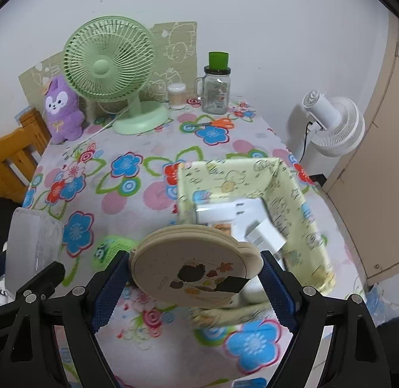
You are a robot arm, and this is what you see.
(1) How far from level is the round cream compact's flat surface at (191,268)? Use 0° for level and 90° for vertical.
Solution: 61 degrees
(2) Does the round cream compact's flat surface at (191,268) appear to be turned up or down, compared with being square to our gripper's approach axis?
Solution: down
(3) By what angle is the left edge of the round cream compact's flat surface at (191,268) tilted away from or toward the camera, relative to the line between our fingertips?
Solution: 1 degree away
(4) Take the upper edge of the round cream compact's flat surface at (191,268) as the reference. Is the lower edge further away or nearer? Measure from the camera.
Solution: further away
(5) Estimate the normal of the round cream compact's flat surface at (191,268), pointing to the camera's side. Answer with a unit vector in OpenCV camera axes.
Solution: [0.02, 0.41, -0.91]
